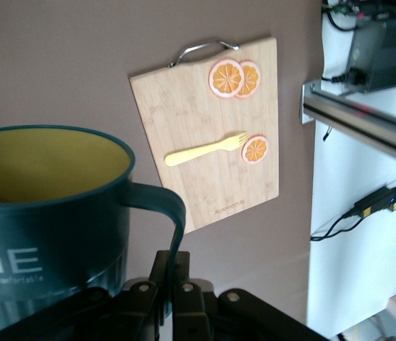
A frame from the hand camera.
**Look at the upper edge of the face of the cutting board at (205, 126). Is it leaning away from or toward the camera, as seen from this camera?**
toward

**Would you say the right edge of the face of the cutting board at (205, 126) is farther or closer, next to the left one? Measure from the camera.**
farther

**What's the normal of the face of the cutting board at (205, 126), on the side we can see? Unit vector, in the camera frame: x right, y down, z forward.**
x=0.35, y=0.49, z=-0.80

